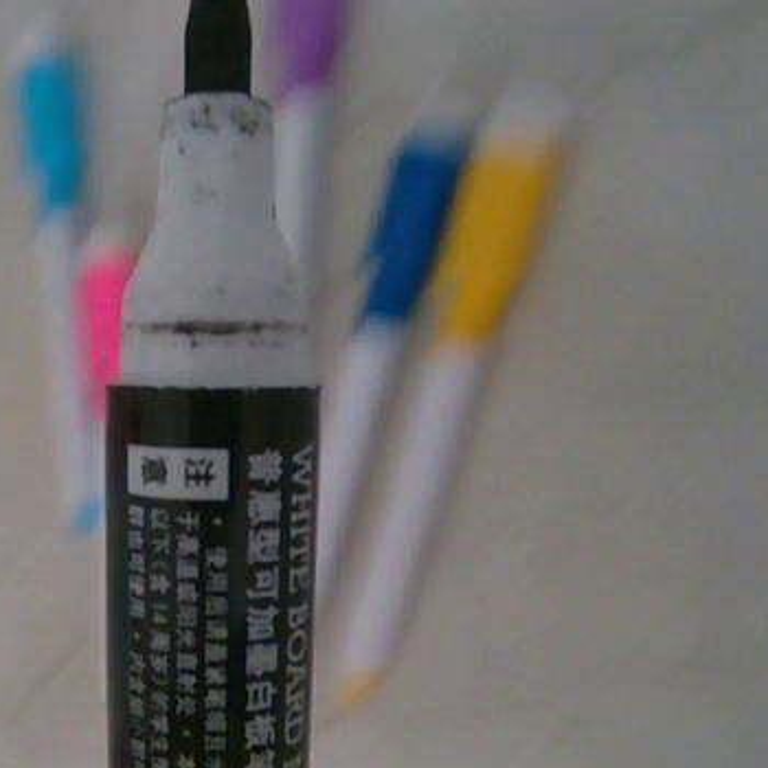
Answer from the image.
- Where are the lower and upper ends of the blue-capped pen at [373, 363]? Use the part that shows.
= [310, 599] and [443, 97]
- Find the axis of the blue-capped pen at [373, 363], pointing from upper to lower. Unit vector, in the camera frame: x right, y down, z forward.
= (-0.24, 0.96, 0.15)
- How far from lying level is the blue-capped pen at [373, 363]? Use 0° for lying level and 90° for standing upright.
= 5 degrees
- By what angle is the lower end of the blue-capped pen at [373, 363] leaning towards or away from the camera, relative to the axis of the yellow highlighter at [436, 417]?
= 2 degrees away from the camera
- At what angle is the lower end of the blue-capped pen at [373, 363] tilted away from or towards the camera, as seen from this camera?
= 8 degrees away from the camera
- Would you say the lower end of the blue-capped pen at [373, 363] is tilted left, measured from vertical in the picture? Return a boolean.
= True
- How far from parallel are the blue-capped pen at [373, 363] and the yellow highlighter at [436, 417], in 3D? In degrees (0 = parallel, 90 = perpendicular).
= 2 degrees
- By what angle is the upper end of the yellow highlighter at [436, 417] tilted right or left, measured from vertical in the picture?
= 17 degrees right
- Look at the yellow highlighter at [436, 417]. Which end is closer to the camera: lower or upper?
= The upper end
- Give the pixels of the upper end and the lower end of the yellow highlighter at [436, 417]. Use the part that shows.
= [533, 89] and [350, 704]
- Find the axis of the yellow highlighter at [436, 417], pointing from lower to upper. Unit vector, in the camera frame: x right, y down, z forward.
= (0.25, -0.96, -0.11)
